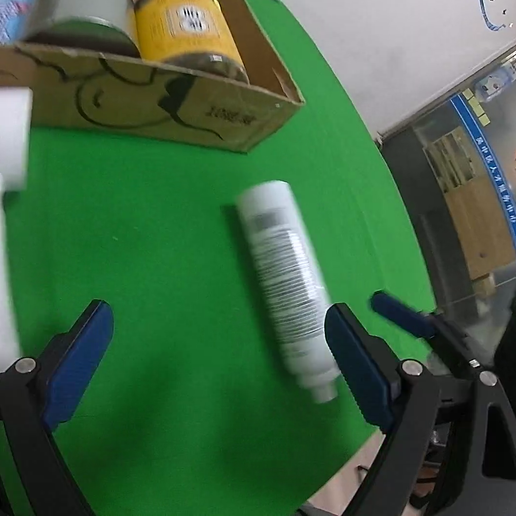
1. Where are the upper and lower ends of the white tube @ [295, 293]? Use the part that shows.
[264, 183] and [320, 403]
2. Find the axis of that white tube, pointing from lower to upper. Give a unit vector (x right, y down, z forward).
[-0.26, -0.96, 0.02]
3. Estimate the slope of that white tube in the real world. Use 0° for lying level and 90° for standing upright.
5 degrees
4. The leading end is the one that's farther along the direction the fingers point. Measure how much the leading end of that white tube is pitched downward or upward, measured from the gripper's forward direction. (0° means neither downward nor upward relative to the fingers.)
upward by 63 degrees
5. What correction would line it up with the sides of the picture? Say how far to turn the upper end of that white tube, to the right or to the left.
turn it to the right by 14 degrees
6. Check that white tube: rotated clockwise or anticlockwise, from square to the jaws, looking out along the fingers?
anticlockwise
